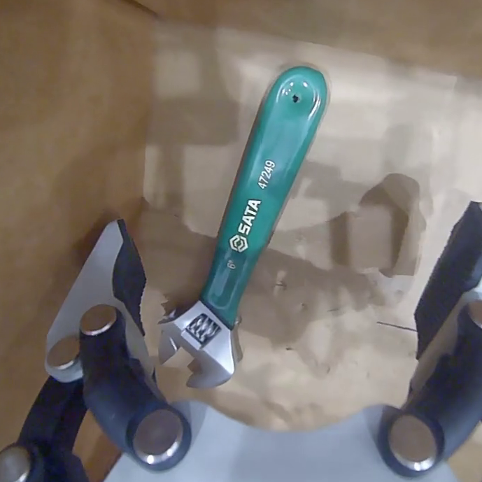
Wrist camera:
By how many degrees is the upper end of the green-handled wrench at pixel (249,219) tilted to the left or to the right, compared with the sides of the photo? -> 22° to the right.
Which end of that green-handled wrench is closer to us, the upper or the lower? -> The upper end.
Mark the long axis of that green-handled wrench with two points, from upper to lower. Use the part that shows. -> (309,66) and (184,384)
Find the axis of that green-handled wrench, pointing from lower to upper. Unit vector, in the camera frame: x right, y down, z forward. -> (0.33, -0.84, -0.43)
